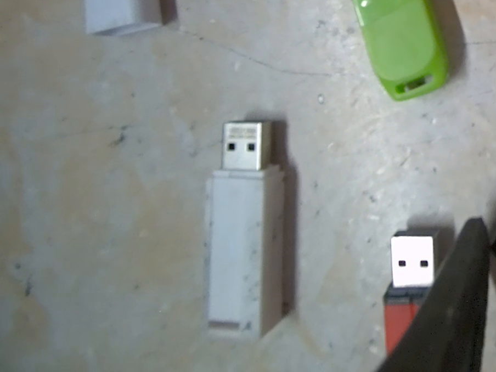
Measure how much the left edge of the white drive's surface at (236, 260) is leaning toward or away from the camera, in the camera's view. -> 43° away
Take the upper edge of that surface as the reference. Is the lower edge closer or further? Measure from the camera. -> Further
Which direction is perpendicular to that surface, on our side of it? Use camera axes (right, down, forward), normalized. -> (-0.65, 0.22, -0.73)
